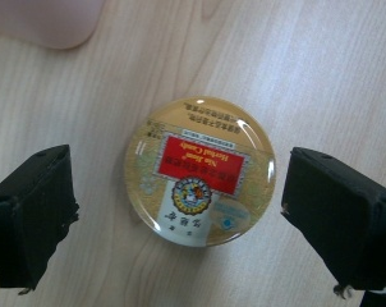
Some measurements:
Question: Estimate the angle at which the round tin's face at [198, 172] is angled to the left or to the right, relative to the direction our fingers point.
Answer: Left by 4 degrees.

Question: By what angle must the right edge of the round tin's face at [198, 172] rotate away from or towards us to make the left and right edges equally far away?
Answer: Turn it towards us by 5 degrees.

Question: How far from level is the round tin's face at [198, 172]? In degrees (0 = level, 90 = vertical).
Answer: 0 degrees.

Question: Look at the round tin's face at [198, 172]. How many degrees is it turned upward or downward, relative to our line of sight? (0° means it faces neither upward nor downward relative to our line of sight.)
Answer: Down by 3 degrees.

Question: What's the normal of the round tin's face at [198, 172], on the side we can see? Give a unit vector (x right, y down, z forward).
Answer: (0.07, -0.01, -1.00)

